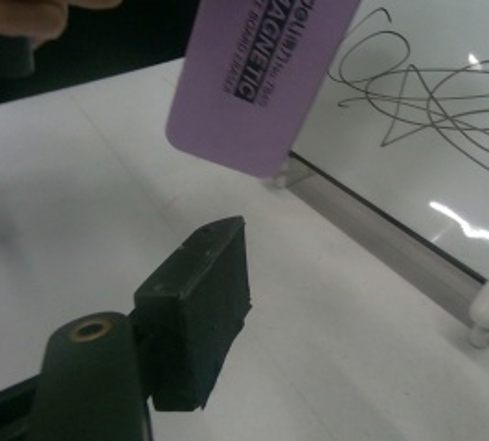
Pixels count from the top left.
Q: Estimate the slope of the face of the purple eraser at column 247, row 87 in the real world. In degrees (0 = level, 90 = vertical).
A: 72 degrees.
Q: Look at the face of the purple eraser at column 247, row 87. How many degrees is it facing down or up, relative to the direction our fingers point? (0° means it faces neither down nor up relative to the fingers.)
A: Down by 6 degrees.
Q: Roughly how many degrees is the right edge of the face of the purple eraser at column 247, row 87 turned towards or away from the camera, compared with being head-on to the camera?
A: Towards by 17 degrees.
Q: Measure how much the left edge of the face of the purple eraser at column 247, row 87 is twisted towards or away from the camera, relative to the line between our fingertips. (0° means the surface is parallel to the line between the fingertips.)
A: Away by 4 degrees.
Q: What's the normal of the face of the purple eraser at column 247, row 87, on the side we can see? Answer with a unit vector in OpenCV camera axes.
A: (-0.29, 0.40, -0.87)
